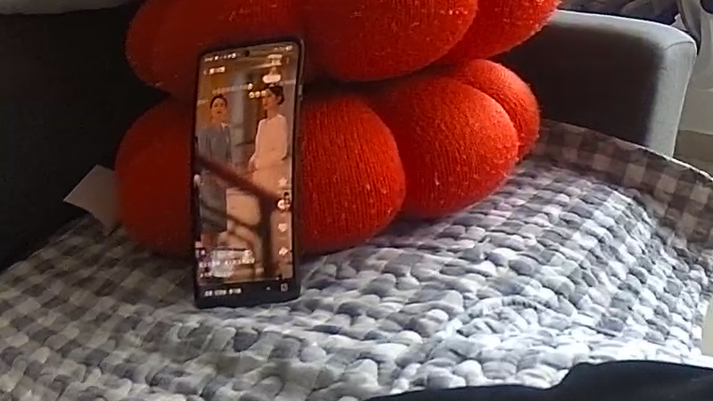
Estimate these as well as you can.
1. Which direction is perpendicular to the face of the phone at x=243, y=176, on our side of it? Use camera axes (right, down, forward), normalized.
[-0.18, 0.02, -0.98]
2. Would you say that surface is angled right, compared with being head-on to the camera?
No.
